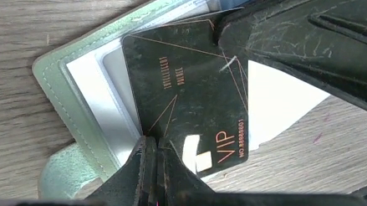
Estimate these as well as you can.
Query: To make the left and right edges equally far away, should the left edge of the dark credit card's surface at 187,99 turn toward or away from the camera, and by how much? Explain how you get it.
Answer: Normal (right, down, forward): (0.37, 0.39, -0.84)
Result: Turn it 24 deg away from the camera.
